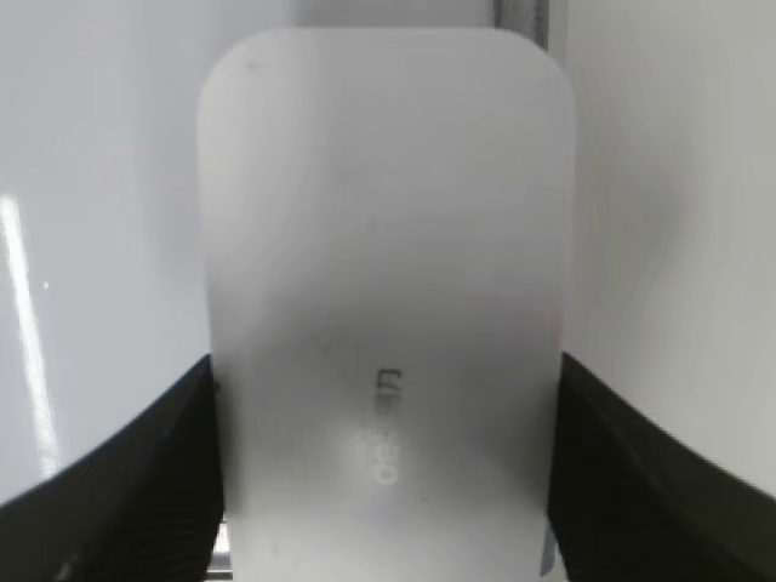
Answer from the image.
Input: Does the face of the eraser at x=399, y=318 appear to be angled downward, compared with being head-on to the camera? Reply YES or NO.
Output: YES
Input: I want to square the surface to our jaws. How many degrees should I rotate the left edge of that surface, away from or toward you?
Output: Turn it 1 degree toward me
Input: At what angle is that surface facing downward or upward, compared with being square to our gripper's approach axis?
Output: 14 degrees up
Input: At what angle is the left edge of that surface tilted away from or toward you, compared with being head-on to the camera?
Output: 1 degree toward
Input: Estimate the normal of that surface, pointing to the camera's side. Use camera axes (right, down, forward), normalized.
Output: x=0.01, y=0.21, z=-0.98
